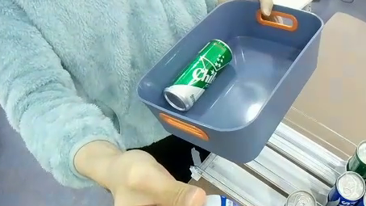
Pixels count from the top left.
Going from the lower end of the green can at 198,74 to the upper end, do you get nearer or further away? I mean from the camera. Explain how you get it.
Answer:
Ends: upper 226,43; lower 172,106
Axis, lower to upper (right, down, forward): x=0.58, y=-0.72, z=0.38
Result: further away
